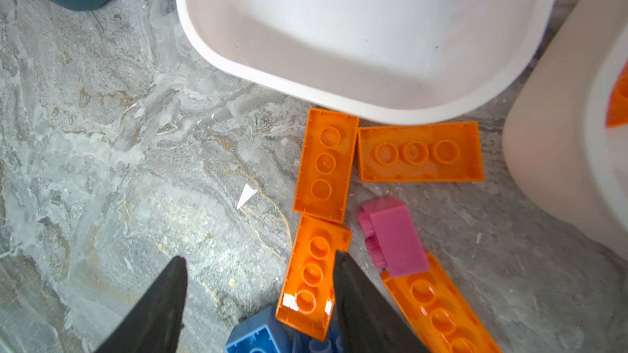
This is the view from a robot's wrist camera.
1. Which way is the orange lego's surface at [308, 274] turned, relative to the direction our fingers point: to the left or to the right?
Left
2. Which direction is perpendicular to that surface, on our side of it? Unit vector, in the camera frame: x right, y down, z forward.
x=-0.05, y=0.05, z=-1.00
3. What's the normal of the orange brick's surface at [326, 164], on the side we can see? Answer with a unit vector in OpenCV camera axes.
x=0.00, y=0.08, z=-1.00
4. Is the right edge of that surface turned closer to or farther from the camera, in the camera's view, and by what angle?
Farther by 3°
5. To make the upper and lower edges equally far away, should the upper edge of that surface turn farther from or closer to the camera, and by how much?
Turn it farther from the camera by 2°
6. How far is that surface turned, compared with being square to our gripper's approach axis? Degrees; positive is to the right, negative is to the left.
-16
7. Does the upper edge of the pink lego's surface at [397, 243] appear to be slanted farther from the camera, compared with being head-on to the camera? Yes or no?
No
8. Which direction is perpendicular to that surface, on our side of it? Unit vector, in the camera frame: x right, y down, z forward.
x=-0.01, y=0.09, z=-1.00
